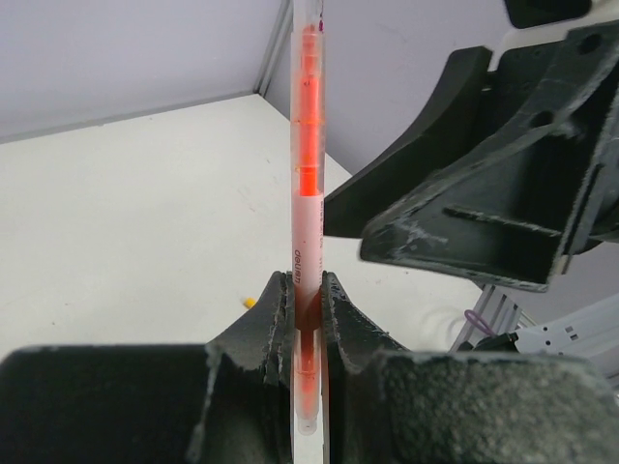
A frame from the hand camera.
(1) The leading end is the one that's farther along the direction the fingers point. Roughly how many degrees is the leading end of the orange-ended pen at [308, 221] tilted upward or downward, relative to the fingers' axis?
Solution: up by 57°
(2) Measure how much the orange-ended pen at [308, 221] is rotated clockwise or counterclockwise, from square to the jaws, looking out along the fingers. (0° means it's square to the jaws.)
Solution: 0°
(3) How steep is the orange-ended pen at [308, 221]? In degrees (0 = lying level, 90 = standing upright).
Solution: 53°
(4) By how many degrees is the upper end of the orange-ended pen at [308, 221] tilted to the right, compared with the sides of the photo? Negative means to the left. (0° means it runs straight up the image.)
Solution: 0
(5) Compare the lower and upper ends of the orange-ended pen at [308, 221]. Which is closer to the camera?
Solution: upper
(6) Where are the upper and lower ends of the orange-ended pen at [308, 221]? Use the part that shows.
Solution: [308, 0] and [307, 434]
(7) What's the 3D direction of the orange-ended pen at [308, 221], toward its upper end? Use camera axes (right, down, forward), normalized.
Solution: [0.01, -0.96, -0.29]
